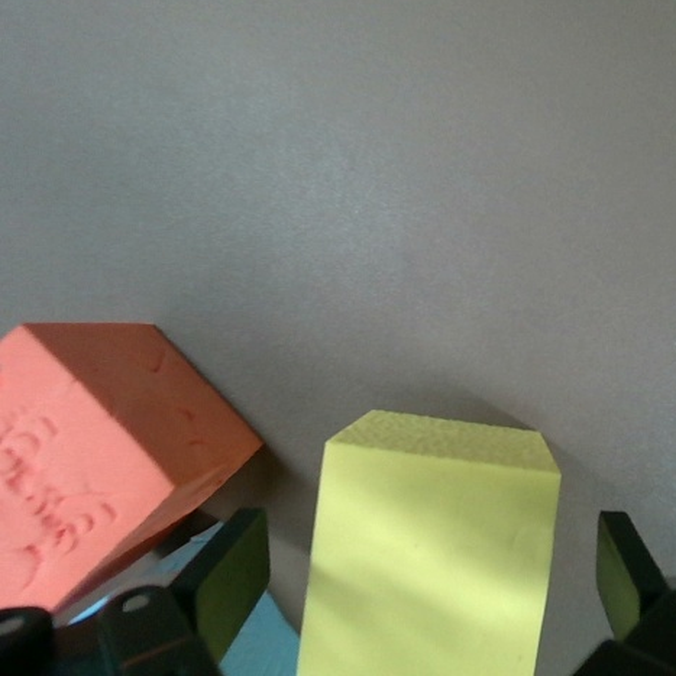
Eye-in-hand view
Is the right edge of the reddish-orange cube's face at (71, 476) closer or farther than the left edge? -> Closer
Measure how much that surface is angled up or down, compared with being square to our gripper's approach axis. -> 5° up
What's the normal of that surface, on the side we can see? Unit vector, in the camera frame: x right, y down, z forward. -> [-0.27, 0.00, -0.96]
